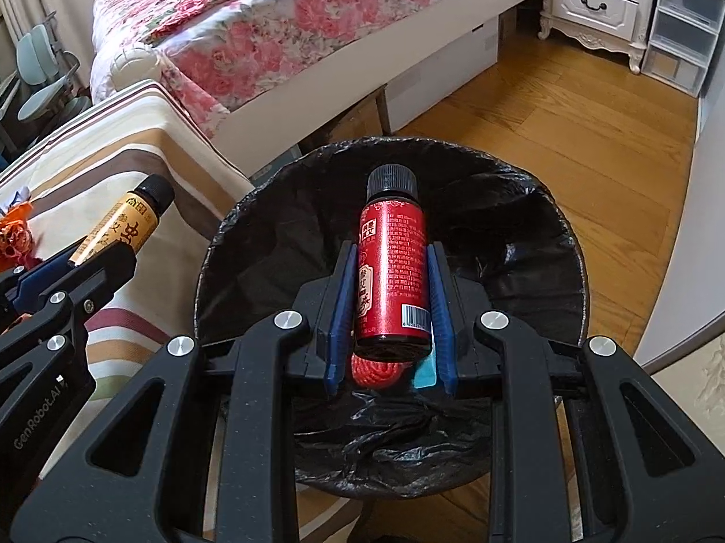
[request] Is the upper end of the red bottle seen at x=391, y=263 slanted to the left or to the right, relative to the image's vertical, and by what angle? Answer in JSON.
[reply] {"direction": "left", "degrees": 1}
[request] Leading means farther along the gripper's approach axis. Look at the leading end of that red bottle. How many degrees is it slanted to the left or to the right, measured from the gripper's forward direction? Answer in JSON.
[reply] {"direction": "left", "degrees": 1}
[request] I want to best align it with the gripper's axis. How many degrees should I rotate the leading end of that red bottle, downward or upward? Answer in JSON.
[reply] {"turn": "down", "degrees": 30}
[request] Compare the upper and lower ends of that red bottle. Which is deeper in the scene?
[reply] upper
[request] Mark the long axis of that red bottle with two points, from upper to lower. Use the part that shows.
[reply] x=389, y=164 and x=393, y=362
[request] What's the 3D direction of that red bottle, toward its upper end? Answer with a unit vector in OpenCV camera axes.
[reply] (0.03, -0.88, 0.47)
